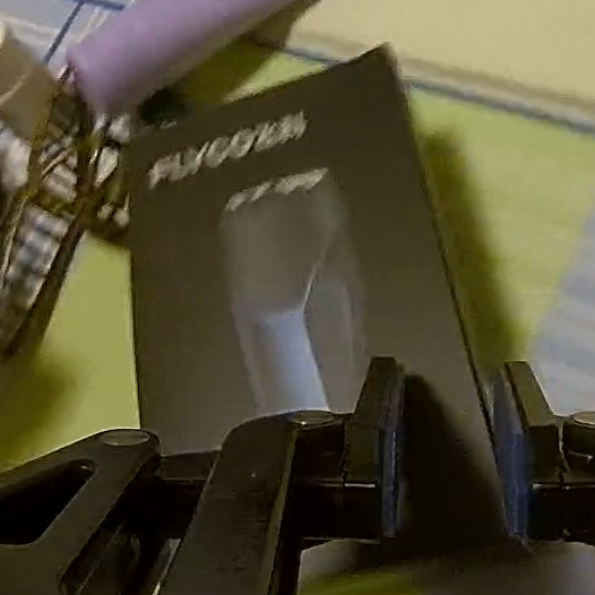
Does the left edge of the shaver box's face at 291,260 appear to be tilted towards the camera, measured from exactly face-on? No.
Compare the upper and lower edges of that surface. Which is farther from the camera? Upper.
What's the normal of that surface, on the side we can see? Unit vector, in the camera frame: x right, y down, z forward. [-0.37, -0.34, -0.87]
